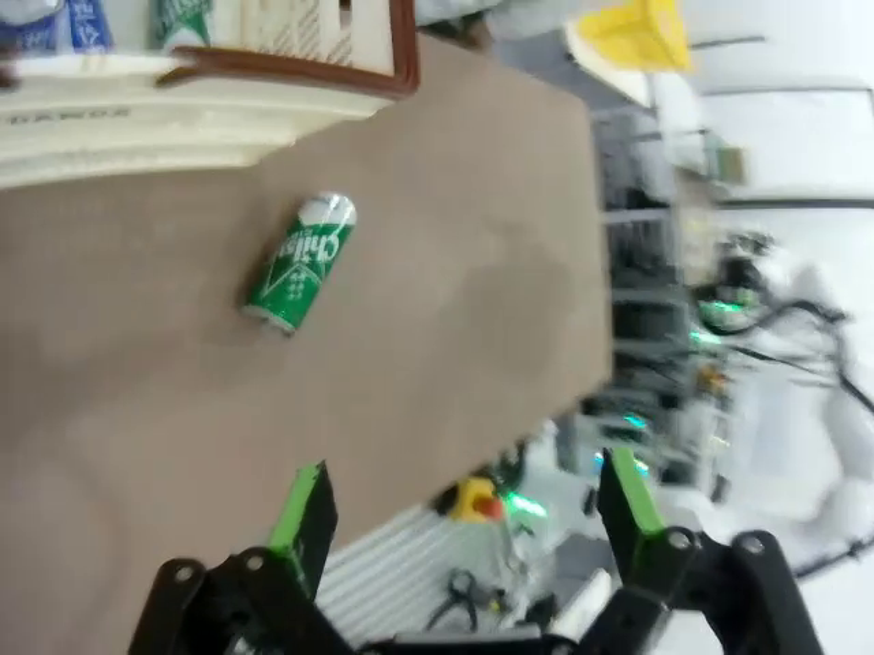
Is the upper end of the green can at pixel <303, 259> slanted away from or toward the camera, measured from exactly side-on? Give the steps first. Ends: upper <340, 193>; lower <269, 326>
Axis, lower to upper (right, down, forward): [0.35, -0.87, 0.34]
Result: away from the camera
